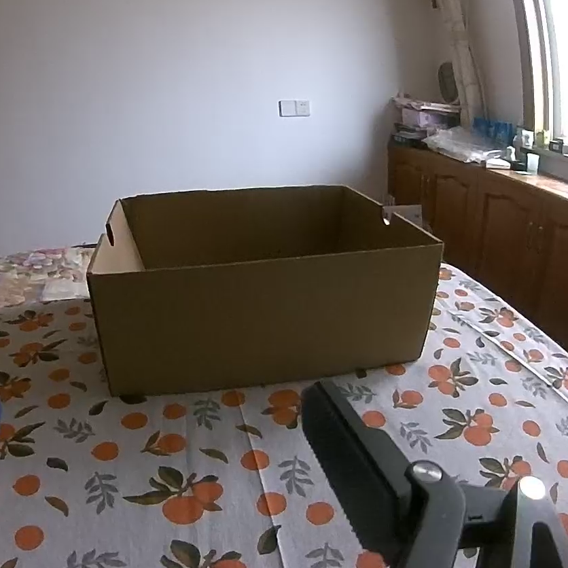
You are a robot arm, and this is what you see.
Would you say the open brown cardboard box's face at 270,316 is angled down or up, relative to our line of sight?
Down.
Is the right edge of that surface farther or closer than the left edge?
Farther.
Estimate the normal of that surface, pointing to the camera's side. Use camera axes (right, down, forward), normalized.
(0.27, 0.46, -0.84)
